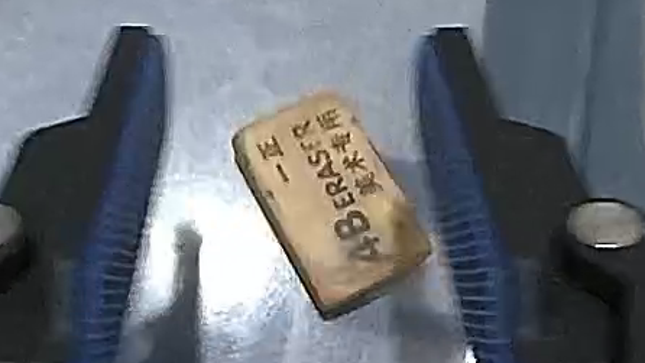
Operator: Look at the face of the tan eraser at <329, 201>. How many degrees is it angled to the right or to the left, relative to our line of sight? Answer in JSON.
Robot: {"direction": "right", "degrees": 4}
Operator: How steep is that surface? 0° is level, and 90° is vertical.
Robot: 2°.
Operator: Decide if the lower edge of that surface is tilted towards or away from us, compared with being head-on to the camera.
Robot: Towards.
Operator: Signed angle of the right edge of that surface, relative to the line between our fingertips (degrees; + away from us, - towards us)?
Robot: 1
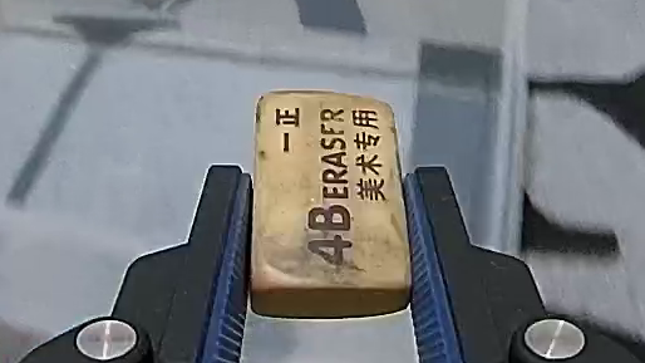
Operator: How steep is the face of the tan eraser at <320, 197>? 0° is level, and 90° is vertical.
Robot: 5°.
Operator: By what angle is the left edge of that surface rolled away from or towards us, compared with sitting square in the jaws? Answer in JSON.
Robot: {"direction": "none", "degrees": 0}
